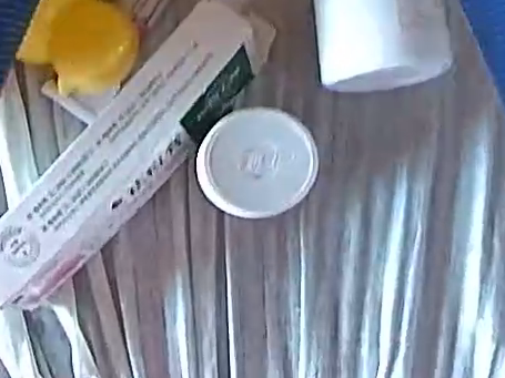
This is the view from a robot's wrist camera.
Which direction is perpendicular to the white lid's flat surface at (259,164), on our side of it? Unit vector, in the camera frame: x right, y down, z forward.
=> x=-0.04, y=0.12, z=-0.99
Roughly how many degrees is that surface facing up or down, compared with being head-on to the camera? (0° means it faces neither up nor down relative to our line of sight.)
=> 5 degrees down
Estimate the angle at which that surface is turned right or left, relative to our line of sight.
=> 2 degrees left
